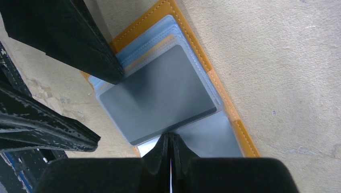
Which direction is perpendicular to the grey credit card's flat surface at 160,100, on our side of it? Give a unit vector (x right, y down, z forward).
[-0.25, 0.29, -0.92]

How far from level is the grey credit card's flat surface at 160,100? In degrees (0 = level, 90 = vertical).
3°

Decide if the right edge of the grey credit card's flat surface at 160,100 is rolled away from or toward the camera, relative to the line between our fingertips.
Toward the camera

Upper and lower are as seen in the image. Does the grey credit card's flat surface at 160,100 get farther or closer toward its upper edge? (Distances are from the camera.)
Closer

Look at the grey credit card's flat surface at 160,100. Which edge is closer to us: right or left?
The right edge

